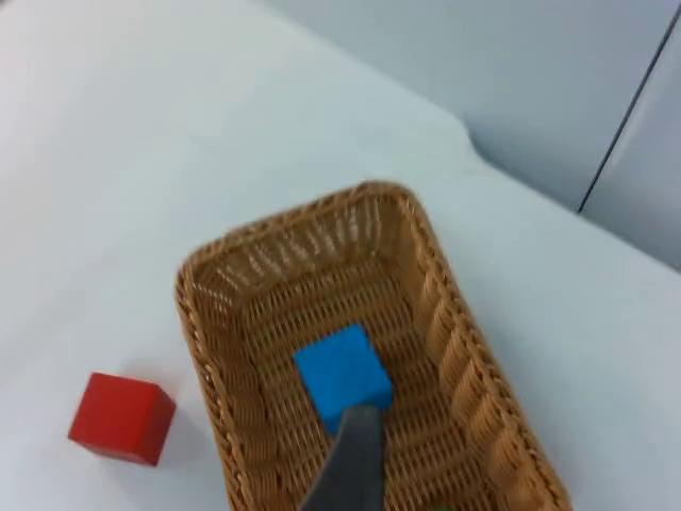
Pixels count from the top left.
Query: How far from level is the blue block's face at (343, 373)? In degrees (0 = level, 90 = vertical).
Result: 2 deg.
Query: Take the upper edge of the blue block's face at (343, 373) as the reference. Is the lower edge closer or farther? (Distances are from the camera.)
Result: Closer.
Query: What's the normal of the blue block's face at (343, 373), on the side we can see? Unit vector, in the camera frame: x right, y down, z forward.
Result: x=-0.06, y=-0.45, z=-0.89
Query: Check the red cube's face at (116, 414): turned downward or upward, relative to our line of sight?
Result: Up.
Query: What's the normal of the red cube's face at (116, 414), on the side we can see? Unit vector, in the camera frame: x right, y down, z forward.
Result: x=-0.06, y=-0.47, z=-0.88
